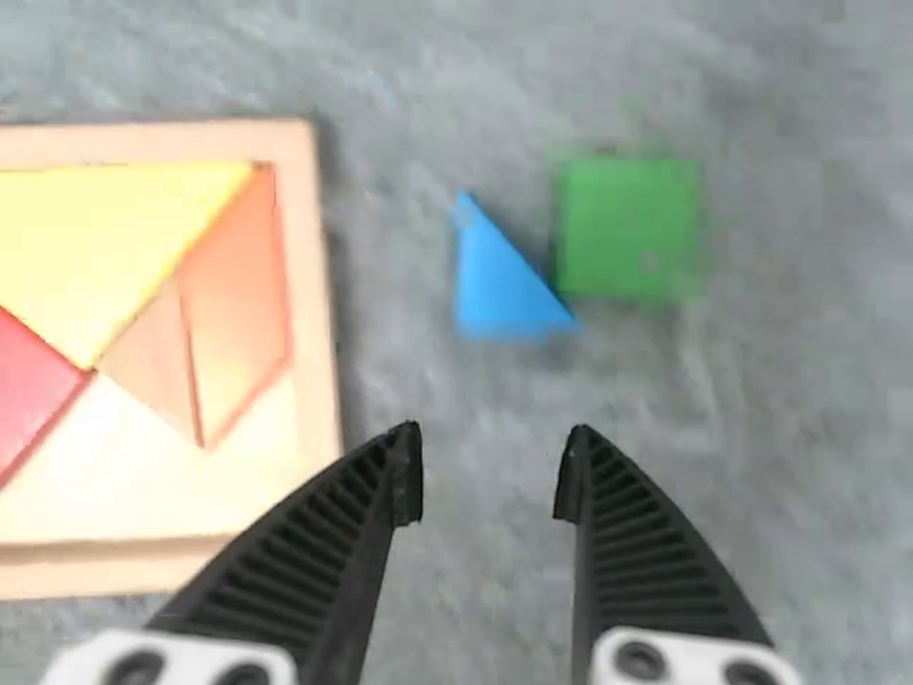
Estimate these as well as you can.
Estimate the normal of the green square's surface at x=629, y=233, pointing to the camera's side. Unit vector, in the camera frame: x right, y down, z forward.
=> [0.06, 0.15, -0.99]
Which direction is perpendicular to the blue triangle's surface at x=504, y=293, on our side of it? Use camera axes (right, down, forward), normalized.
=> [0.04, 0.25, -0.97]
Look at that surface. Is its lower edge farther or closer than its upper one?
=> farther
